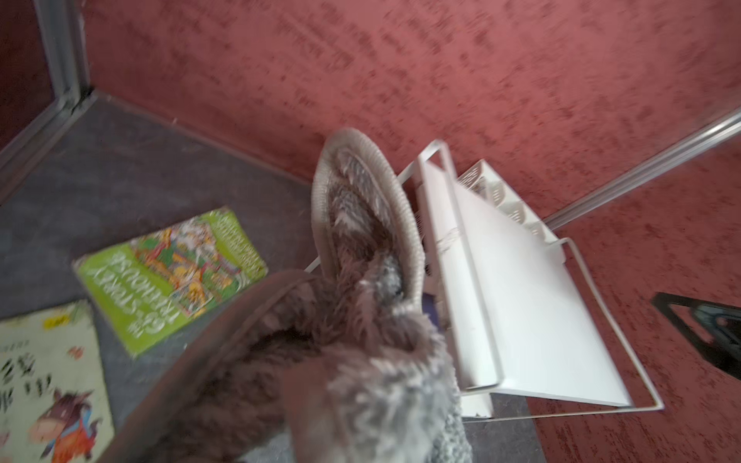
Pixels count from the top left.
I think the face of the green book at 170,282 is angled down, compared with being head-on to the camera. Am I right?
no
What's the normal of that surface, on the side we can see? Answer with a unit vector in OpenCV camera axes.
[0.61, -0.46, -0.65]
